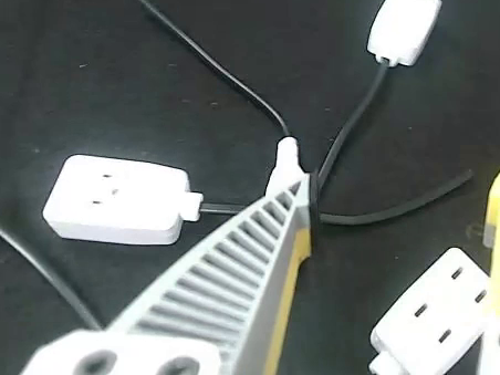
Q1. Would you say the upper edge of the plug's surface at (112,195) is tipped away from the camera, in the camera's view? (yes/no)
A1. yes

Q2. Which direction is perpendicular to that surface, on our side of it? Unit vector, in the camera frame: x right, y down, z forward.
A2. (0.01, -0.45, -0.89)

